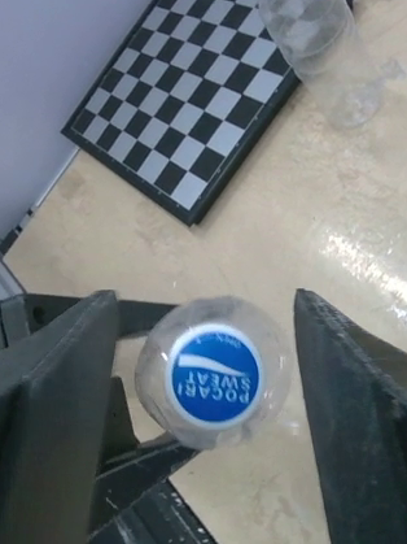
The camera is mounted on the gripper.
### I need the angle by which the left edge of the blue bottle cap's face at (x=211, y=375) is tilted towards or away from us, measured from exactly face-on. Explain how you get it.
Normal (right, down, forward): (0.04, -0.13, -0.99)
Result: 3° towards

